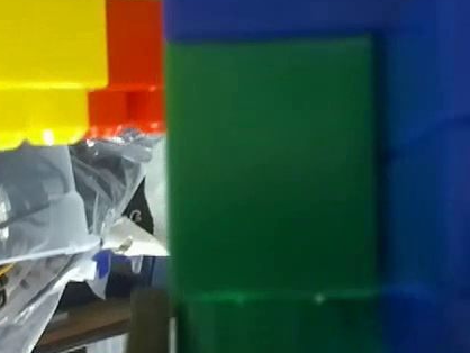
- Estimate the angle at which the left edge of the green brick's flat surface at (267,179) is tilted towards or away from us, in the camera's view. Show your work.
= Normal (right, down, forward): x=-0.10, y=0.05, z=-0.99
Result: Away by 4°.
